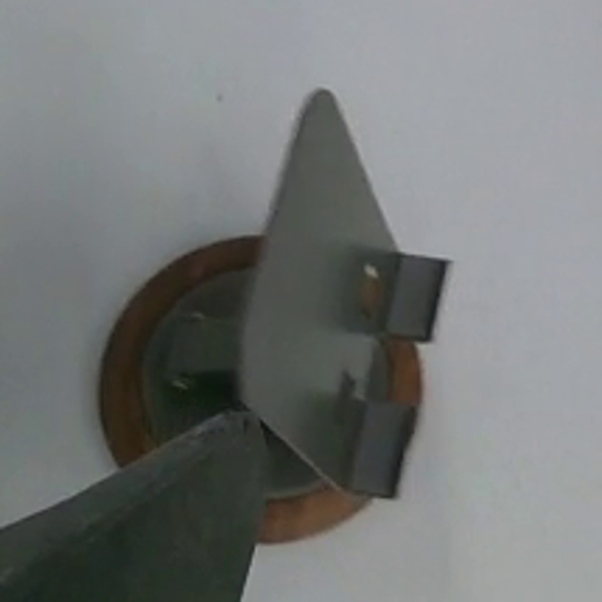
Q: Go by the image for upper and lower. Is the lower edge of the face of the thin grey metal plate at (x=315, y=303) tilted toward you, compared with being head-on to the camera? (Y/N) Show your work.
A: Normal (right, down, forward): [0.94, 0.15, -0.30]
Result: N
